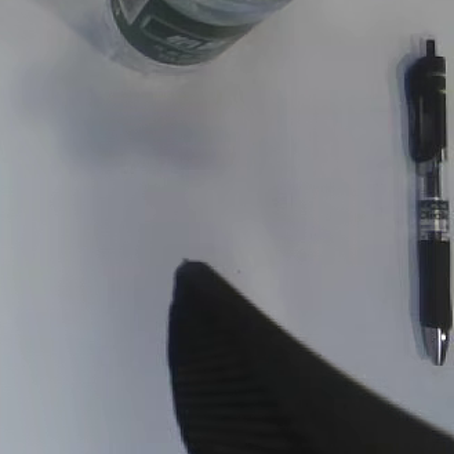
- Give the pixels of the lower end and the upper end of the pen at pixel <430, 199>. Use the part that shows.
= <438, 364> and <422, 40>
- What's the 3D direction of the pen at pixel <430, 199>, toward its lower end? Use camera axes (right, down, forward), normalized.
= x=-0.01, y=1.00, z=-0.02
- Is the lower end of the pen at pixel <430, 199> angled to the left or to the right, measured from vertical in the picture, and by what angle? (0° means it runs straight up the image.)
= right by 3 degrees
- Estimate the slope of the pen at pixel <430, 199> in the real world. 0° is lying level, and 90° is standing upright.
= 0 degrees
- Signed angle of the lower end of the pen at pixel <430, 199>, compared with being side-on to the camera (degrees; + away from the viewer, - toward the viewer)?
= -4
